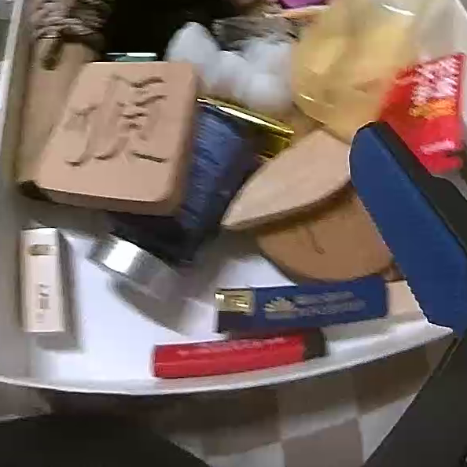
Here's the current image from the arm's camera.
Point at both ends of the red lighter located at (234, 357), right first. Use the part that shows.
(318, 345) and (150, 362)

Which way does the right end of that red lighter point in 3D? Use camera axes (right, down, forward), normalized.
x=0.99, y=-0.10, z=0.04

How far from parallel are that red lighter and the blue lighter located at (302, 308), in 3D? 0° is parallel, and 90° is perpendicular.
4°

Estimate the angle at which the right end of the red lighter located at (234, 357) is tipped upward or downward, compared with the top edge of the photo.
6° up

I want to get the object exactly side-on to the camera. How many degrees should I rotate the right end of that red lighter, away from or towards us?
turn it 1° towards us

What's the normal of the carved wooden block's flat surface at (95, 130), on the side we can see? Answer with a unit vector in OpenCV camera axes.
x=-0.15, y=-0.35, z=-0.93

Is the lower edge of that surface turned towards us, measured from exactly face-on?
yes

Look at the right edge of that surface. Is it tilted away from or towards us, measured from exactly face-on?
towards

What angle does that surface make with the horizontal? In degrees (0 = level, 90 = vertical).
14°

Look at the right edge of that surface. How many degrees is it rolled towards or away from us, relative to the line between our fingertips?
17° towards

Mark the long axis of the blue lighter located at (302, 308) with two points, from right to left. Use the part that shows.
(389, 295) and (214, 314)

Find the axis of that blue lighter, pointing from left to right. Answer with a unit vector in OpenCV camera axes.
x=1.00, y=-0.02, z=0.05

